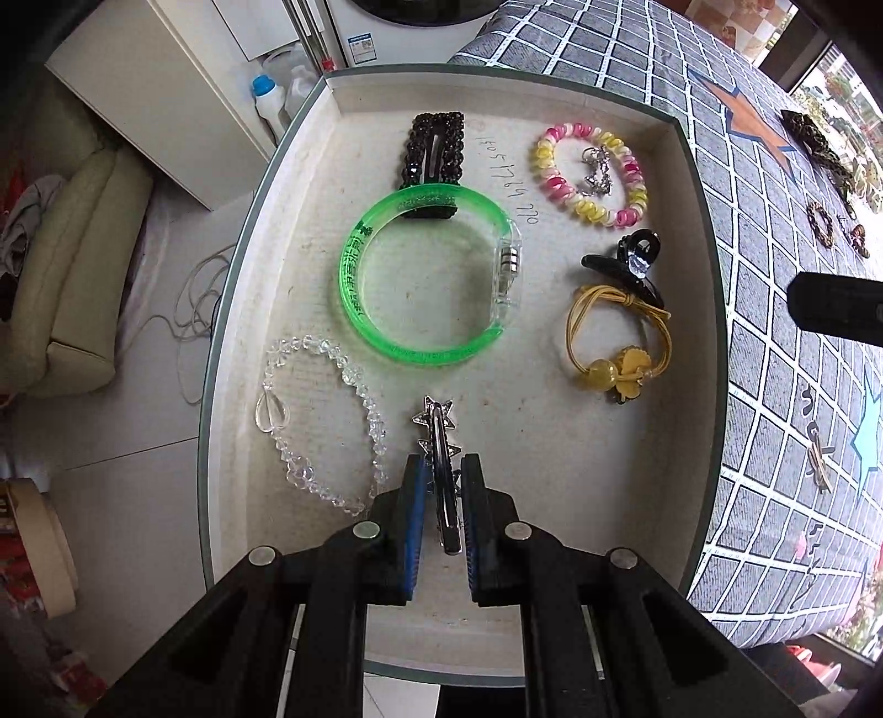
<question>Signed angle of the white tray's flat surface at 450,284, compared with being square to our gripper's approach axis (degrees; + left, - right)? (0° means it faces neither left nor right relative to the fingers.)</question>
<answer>4</answer>
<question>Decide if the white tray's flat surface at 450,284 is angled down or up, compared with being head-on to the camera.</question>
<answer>Up.</answer>
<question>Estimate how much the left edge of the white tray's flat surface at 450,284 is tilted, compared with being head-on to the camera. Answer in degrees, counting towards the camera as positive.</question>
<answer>-2</answer>
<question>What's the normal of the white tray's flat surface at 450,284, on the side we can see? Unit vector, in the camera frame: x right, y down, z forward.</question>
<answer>x=-0.07, y=-0.14, z=-0.99</answer>
